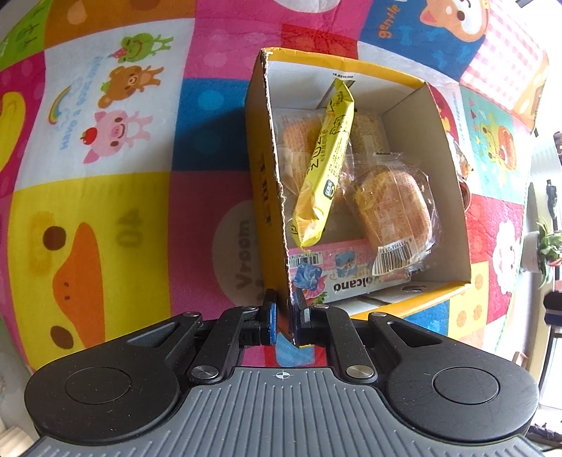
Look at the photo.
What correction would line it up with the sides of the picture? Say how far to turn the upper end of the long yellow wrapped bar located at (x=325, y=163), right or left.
Turn it left by 14°
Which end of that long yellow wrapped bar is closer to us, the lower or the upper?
Lower
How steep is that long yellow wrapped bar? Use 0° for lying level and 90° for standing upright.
4°
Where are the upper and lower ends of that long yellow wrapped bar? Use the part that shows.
(x=346, y=79) and (x=303, y=248)
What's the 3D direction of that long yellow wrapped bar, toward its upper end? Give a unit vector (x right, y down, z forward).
(0.28, -0.92, 0.26)
